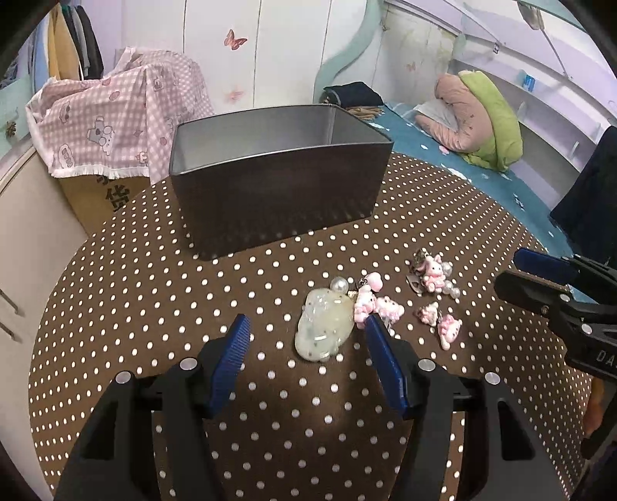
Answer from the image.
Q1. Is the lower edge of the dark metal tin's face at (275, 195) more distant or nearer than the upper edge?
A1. more distant

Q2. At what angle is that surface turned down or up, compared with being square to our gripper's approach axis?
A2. down by 38 degrees

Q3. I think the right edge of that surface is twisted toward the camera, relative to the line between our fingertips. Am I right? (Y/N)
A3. N

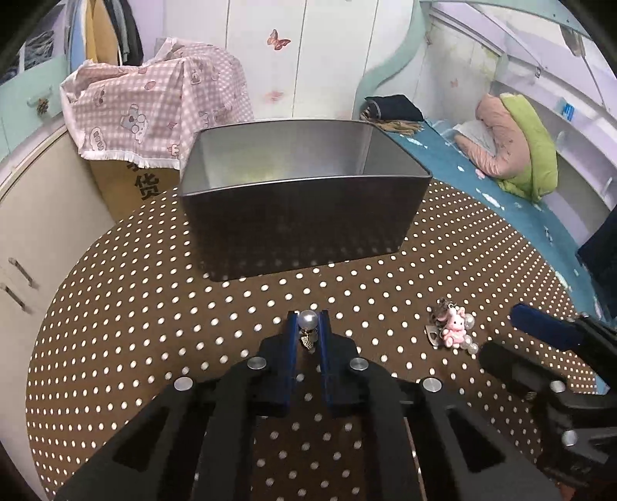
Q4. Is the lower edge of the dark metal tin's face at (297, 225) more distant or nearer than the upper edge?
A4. more distant

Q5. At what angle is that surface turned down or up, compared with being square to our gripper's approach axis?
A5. down by 37 degrees

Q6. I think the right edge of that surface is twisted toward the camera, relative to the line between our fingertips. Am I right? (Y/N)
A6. N

